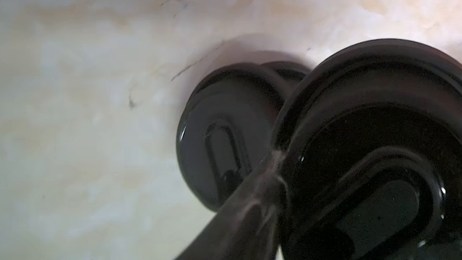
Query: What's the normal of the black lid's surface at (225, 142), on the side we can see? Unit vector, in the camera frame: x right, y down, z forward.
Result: (-0.60, 0.33, -0.73)
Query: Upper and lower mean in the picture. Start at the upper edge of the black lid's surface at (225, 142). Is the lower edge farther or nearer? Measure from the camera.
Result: farther
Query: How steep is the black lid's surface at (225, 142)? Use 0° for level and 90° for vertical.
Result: 31°
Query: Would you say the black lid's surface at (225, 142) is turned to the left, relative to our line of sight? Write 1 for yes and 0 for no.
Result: 1
